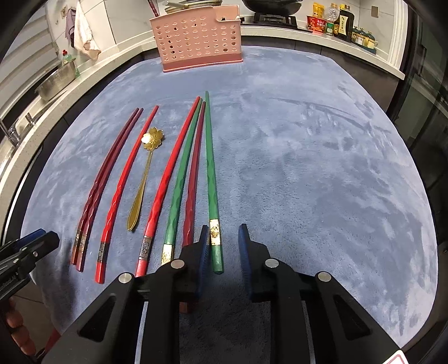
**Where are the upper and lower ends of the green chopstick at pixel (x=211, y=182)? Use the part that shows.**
(x=206, y=91) and (x=219, y=274)

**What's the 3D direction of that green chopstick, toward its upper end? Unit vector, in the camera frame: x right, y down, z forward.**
x=-0.09, y=-0.82, z=0.56

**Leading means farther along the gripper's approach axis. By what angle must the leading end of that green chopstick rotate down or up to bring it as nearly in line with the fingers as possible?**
Turn it down by 43 degrees.

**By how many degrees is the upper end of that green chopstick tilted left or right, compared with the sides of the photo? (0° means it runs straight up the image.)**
Left by 4 degrees.

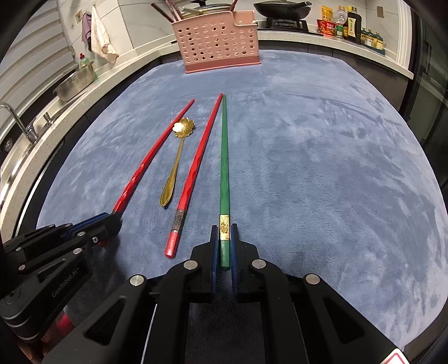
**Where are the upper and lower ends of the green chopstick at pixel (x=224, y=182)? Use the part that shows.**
(x=224, y=95) and (x=224, y=269)

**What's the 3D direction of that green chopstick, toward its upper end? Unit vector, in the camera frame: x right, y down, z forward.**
x=0.00, y=-0.80, z=0.60

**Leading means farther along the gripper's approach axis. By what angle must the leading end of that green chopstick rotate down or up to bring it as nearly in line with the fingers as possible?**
Turn it down by 40 degrees.

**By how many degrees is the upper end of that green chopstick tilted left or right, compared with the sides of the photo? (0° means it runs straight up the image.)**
0 degrees.

